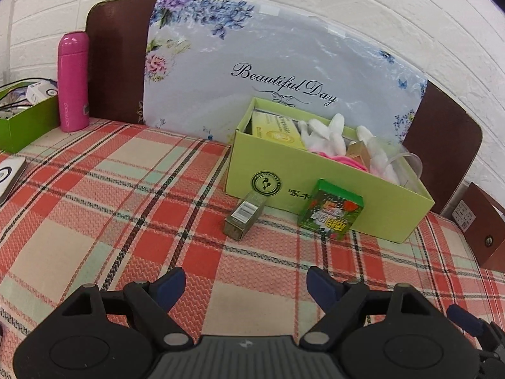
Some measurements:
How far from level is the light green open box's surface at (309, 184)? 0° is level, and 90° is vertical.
88°.

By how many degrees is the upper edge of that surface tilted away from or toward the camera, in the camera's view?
Toward by 36°.

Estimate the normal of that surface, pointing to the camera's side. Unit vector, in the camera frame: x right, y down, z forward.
[-0.14, 0.60, -0.79]

